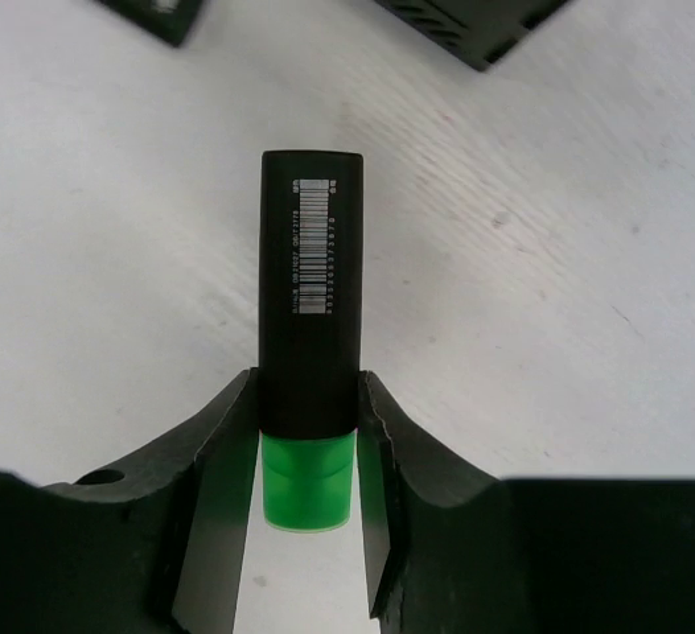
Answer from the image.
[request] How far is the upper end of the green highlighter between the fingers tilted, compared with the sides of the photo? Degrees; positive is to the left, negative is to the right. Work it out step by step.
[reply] Ends: upper x=323, y=151; lower x=298, y=531
Result: -4
